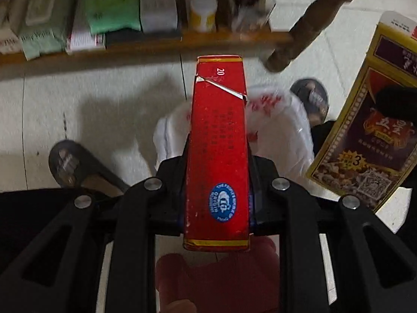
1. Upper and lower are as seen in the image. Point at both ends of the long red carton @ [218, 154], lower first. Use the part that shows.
[218, 251] and [218, 55]
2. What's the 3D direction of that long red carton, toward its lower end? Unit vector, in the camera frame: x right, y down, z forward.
[-0.02, 0.95, -0.32]
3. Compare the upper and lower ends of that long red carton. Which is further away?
the upper end
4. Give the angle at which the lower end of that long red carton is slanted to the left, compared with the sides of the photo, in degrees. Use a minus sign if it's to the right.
0
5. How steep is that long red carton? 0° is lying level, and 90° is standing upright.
18 deg
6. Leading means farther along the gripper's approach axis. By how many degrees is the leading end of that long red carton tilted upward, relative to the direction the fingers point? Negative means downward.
38
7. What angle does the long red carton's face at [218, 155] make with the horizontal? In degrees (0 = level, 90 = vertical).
20 deg
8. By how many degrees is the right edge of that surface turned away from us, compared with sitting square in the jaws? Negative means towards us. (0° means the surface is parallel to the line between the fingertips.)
0
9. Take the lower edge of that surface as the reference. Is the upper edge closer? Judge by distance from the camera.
no
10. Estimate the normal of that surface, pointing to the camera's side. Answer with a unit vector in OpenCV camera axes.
[-0.02, -0.32, -0.95]
